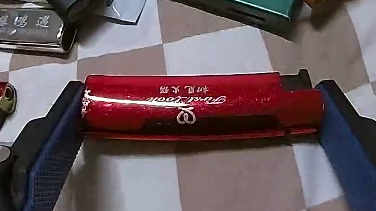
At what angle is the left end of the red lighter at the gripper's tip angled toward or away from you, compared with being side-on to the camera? 4 degrees away
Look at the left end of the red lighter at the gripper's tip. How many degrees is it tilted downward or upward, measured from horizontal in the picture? 1 degree down
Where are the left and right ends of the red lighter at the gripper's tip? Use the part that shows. <82, 107> and <323, 102>
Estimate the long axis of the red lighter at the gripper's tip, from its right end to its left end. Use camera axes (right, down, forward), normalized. x=-0.99, y=0.01, z=0.11
